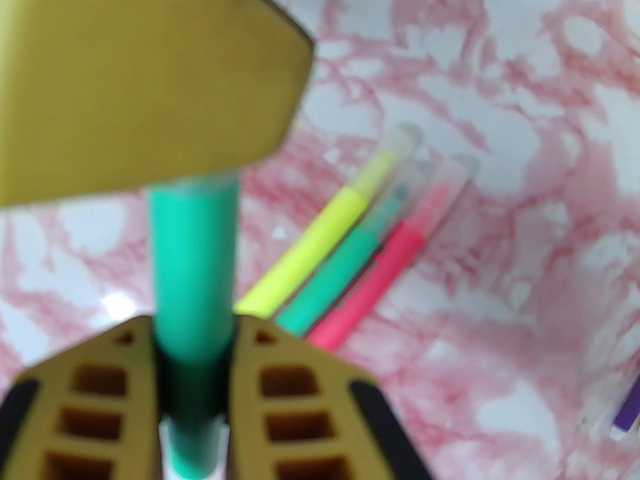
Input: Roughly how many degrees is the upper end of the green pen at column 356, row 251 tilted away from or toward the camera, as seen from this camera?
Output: Away by 3°.
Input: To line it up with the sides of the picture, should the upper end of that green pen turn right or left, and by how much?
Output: Turn it left by 38°.
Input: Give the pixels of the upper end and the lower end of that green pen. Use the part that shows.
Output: column 418, row 165 and column 286, row 332
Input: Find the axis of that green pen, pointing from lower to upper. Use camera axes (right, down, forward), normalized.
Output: [0.63, -0.78, 0.02]
